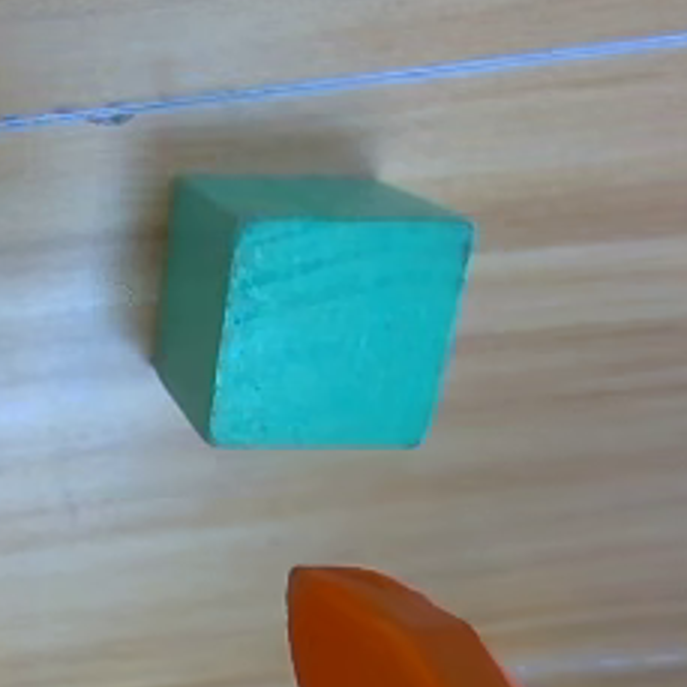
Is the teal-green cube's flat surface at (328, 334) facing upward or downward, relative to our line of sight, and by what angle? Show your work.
Normal (right, down, forward): x=0.35, y=0.28, z=-0.89
Result: downward by 17°
